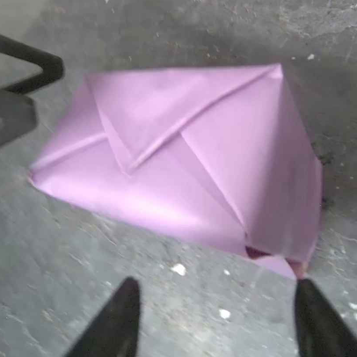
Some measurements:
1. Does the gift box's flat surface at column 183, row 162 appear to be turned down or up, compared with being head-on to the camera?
Up.
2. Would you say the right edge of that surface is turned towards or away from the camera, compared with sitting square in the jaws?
Towards.
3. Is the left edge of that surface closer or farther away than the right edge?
Farther away.
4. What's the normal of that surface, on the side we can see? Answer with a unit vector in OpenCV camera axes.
(-0.48, -0.22, -0.85)
